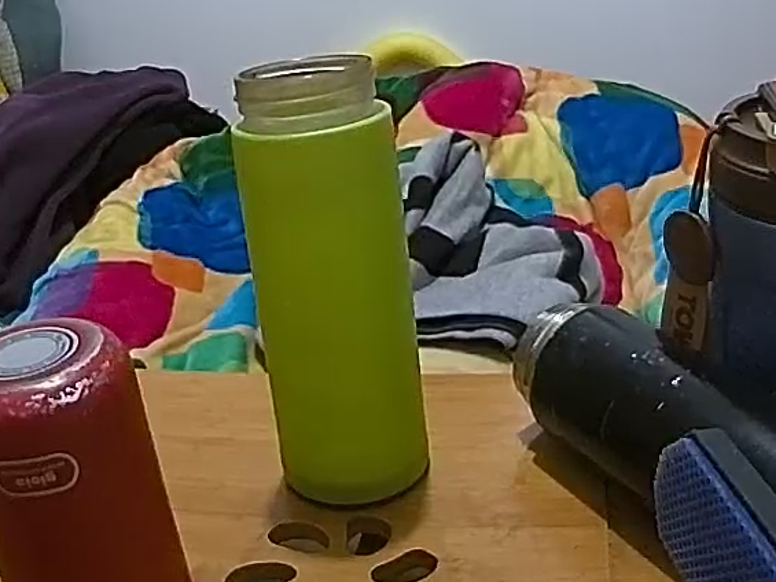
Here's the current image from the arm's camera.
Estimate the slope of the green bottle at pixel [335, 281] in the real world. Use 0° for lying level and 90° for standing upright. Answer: 89 degrees
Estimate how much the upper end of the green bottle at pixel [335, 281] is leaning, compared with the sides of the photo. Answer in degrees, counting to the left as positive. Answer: 7
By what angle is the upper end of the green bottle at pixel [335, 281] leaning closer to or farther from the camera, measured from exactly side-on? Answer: 24 degrees closer
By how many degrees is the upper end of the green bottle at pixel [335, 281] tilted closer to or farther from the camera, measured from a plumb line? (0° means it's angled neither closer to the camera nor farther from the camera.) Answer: 1 degree farther
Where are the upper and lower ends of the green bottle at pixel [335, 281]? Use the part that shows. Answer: [306, 59] and [364, 504]
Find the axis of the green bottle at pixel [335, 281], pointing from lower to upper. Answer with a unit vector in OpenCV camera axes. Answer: (-0.10, -0.91, -0.40)
